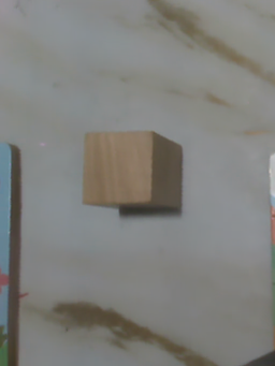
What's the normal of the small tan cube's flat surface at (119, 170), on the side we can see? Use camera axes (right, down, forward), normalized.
[-0.44, -0.10, -0.89]
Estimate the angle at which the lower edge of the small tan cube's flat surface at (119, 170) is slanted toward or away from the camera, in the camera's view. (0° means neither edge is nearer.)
Toward by 8°.
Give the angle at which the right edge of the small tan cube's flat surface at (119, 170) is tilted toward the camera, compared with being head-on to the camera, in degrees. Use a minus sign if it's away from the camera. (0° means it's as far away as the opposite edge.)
28
